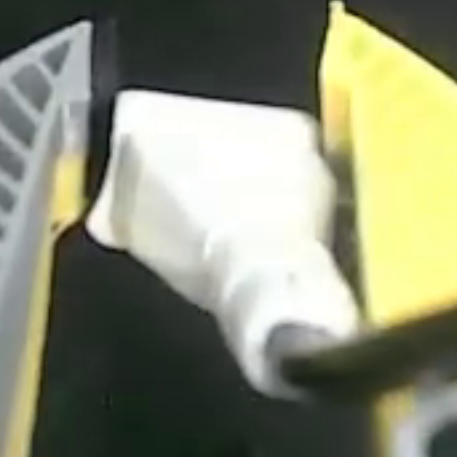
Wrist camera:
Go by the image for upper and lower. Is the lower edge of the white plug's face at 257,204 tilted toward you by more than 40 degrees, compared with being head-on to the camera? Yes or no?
yes
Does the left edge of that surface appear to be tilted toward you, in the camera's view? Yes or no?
yes
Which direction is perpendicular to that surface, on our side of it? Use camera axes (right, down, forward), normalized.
[0.13, -0.81, -0.57]
